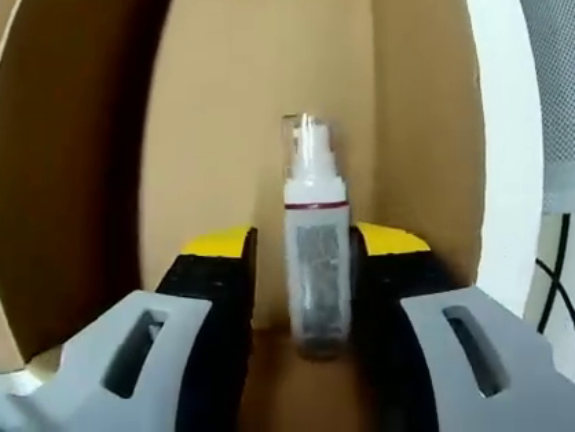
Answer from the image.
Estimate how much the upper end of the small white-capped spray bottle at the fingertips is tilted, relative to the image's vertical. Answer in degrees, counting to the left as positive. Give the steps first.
Ends: upper <306, 114>; lower <325, 359>
Result: 5
